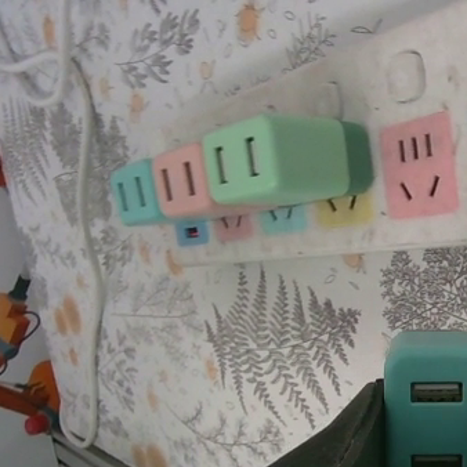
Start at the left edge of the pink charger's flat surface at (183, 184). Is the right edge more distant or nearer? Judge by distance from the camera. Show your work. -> Normal (right, down, forward): x=-0.84, y=0.12, z=-0.53
Result: nearer
